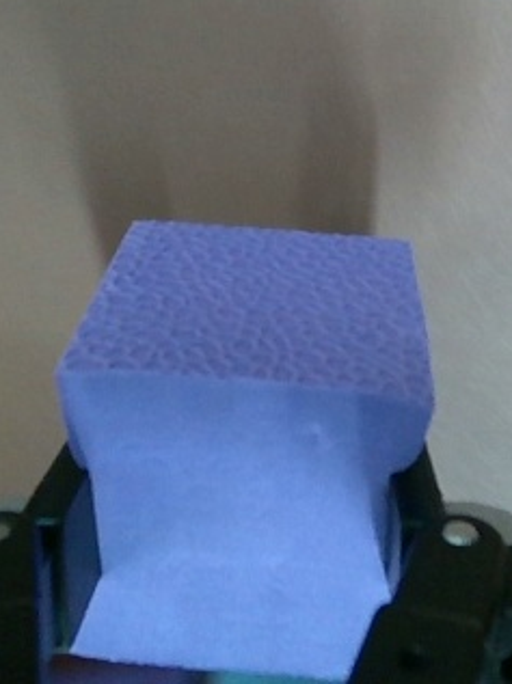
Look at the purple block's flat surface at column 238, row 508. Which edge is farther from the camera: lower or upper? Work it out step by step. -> Normal (right, down, forward): (-0.08, 0.56, -0.83)
Result: lower
